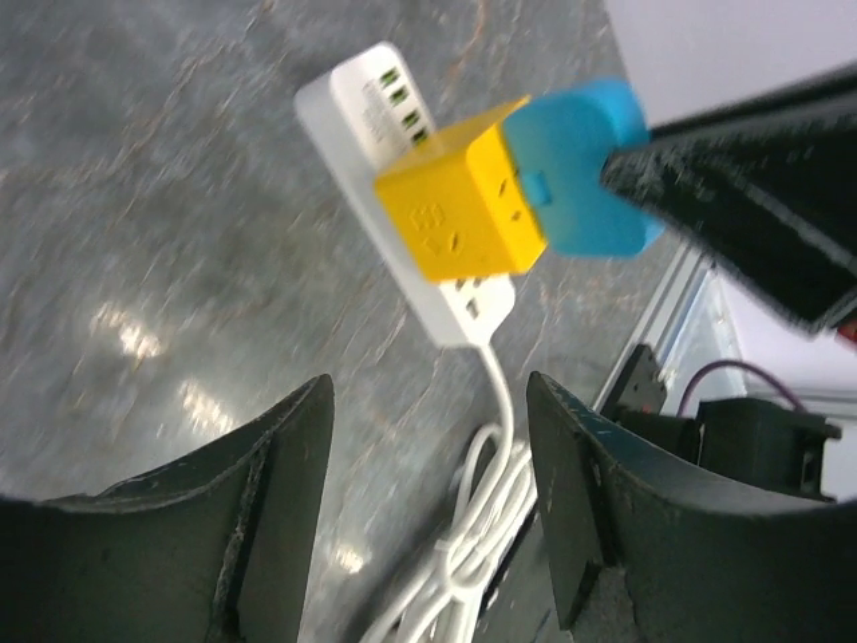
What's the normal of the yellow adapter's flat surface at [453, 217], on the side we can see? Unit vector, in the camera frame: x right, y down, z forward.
x=-0.56, y=0.60, z=-0.57
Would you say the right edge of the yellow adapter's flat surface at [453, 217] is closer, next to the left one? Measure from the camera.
Yes
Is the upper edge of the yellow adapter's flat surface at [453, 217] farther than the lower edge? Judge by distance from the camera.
No
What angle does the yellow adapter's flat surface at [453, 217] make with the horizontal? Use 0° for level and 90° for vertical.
89°
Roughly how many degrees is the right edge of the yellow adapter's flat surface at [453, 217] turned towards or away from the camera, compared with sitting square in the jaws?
34° towards
